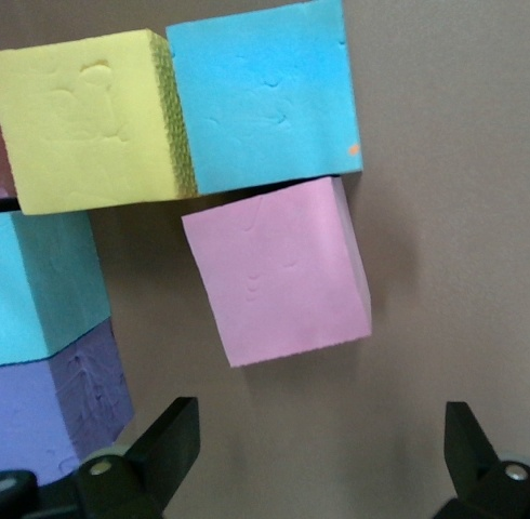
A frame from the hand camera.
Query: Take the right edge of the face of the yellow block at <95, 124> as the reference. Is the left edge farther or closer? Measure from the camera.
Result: farther
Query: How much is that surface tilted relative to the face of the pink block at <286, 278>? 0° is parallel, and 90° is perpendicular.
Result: 1 degree
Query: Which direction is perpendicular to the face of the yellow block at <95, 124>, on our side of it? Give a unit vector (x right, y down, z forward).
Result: x=-0.22, y=0.20, z=-0.95
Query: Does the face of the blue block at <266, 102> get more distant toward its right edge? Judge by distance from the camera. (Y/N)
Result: N
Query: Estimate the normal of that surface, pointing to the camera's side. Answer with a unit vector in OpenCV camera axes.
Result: x=-0.22, y=0.21, z=-0.95
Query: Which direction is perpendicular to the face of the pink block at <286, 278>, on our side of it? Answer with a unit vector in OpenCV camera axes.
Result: x=-0.23, y=0.20, z=-0.95
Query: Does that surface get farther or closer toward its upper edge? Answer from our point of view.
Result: closer
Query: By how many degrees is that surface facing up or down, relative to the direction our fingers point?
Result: 7 degrees down
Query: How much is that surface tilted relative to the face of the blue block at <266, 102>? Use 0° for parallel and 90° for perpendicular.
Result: 1 degree
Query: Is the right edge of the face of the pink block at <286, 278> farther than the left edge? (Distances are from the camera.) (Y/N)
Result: N
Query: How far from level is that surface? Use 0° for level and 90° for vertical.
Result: 1 degree
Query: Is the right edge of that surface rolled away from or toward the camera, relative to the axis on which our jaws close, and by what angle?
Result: 2 degrees toward
